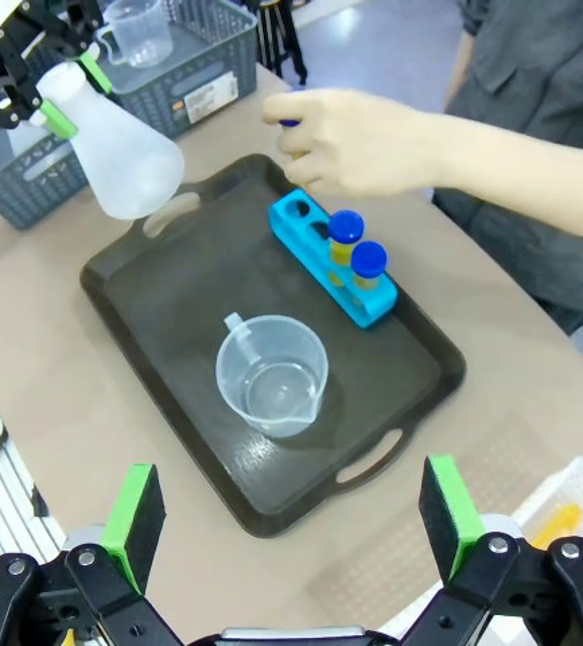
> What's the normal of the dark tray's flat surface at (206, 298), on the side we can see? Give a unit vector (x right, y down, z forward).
x=-0.06, y=-0.37, z=-0.93
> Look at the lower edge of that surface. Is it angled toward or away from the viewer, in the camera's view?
Toward
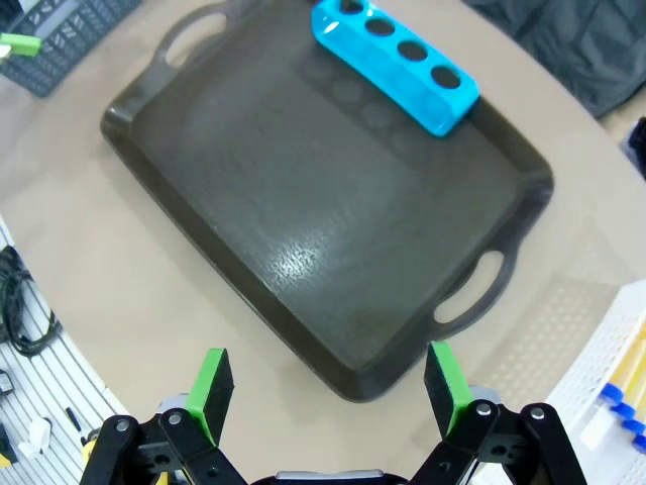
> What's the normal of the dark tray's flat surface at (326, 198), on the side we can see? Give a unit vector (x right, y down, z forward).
x=-0.03, y=-0.14, z=-0.99
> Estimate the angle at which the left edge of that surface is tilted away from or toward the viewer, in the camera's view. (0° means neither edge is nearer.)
1° away
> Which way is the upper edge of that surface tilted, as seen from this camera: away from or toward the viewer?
Away
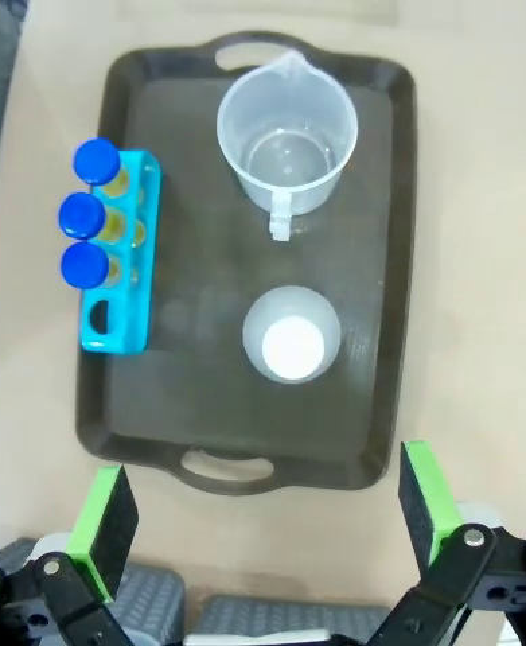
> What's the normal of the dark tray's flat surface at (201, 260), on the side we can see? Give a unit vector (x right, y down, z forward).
x=-0.06, y=0.05, z=-1.00
